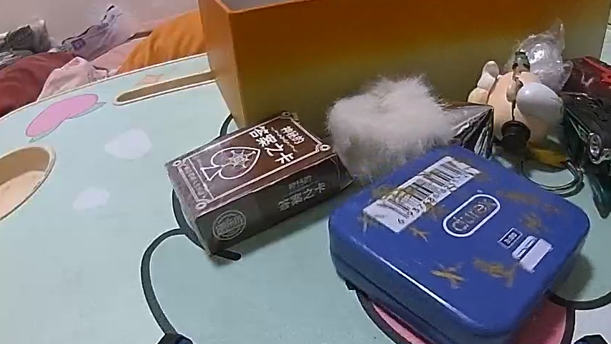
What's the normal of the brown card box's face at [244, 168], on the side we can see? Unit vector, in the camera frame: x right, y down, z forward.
(-0.12, -0.77, -0.63)

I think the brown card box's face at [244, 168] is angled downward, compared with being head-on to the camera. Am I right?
No

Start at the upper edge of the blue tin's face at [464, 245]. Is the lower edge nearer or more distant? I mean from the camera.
Nearer

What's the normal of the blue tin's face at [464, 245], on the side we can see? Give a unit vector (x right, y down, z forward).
(-0.11, -0.78, -0.62)

